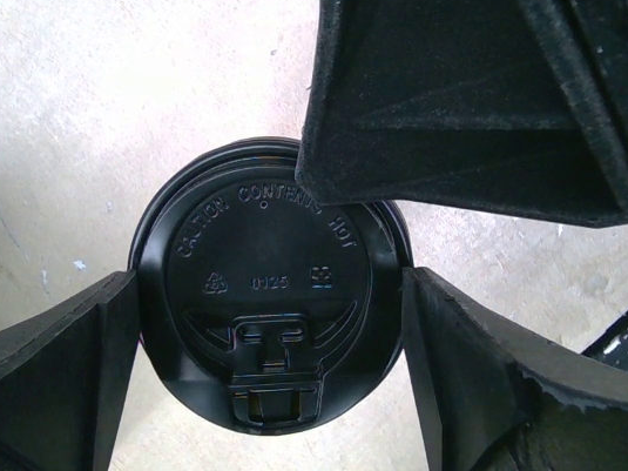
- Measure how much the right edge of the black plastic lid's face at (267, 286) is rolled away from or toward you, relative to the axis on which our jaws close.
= 0 degrees
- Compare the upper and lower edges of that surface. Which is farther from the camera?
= the lower edge
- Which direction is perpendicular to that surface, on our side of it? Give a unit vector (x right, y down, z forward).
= (0.03, 0.23, -0.97)
